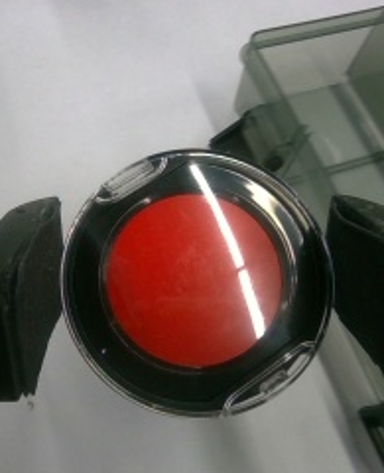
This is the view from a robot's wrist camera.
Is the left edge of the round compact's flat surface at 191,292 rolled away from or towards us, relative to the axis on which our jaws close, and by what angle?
Away from us by 1°.
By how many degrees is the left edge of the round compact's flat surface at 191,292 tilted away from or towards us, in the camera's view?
Towards us by 4°.
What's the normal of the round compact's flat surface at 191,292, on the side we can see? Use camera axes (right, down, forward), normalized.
(0.06, -0.22, -0.97)
